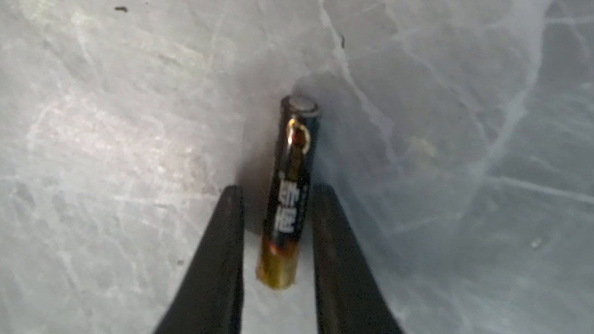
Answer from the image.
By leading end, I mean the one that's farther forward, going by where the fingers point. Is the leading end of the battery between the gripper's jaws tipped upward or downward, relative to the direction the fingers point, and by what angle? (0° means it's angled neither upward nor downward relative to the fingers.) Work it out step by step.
Ends: upper (302, 95); lower (275, 288)
Axis, lower to upper (right, down, forward): [0.15, -0.88, -0.44]
Fingers: [-0.04, -0.77, 0.64]
Result: 66° upward.
